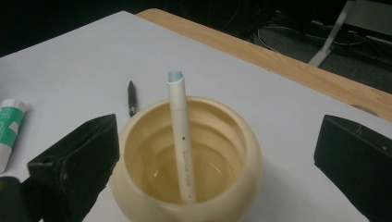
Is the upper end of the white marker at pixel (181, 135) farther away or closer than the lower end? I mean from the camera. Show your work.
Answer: Ends: upper (174, 72); lower (190, 203)
Axis, lower to upper (right, down, forward): (-0.11, -0.99, -0.12)
Result: closer
